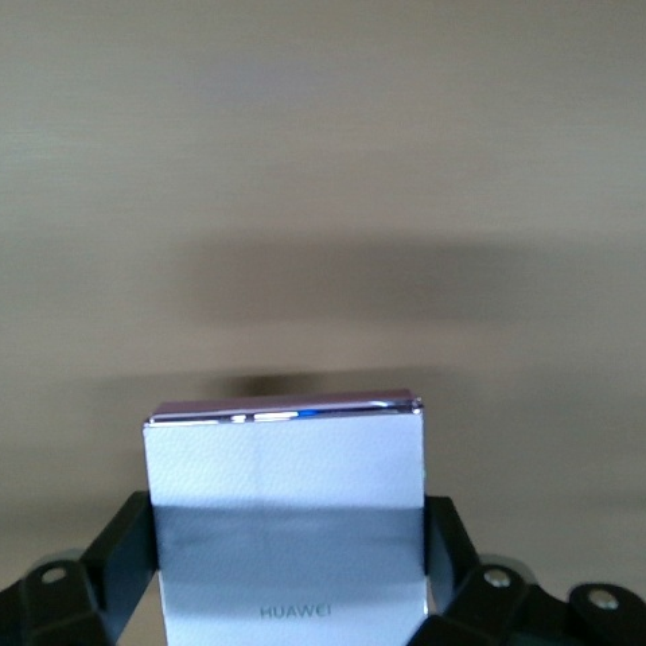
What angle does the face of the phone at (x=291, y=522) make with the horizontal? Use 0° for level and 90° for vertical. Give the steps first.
Normal (right, down, forward): x=0.01, y=0.12, z=-0.99
Up: x=0.09, y=0.19, z=-0.98
Result: 6 deg.
